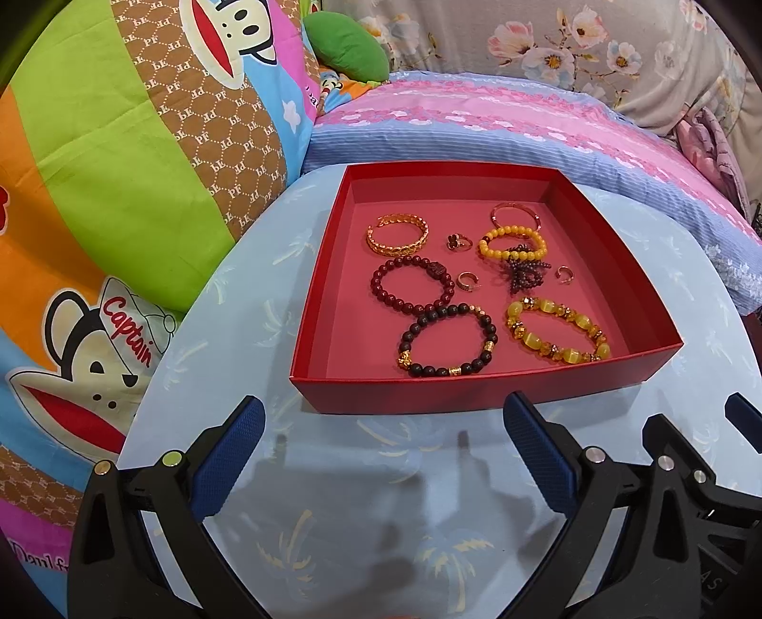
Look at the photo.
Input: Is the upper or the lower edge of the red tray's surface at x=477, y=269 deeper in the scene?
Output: upper
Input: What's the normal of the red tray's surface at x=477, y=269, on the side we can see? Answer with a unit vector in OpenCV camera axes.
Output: [-0.09, -0.63, -0.77]
